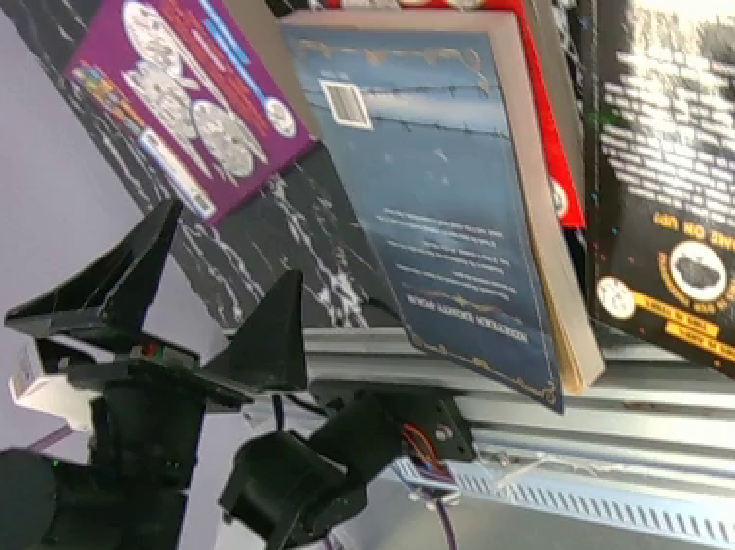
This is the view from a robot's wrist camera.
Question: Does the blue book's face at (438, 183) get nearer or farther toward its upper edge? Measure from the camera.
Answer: nearer

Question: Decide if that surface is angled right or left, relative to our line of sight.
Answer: left

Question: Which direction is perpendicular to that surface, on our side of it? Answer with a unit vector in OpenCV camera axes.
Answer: [-0.69, 0.55, -0.47]

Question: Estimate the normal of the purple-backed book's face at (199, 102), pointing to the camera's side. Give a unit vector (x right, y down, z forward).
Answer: [-0.64, 0.57, -0.52]

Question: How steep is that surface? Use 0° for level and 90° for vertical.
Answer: 5 degrees

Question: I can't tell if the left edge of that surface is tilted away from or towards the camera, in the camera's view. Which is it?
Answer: away

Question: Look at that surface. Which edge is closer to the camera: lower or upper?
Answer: upper

